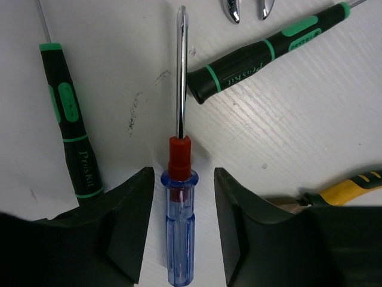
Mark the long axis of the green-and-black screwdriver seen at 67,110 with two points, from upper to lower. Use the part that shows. 38,0 and 90,202
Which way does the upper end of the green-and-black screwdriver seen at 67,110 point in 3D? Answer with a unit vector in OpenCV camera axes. [-0.10, -0.95, -0.29]
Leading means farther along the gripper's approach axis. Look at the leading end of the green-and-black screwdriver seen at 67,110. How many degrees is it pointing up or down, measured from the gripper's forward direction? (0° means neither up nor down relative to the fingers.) 57° up
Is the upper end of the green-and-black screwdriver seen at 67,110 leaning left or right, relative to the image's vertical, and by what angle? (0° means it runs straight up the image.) 14° left
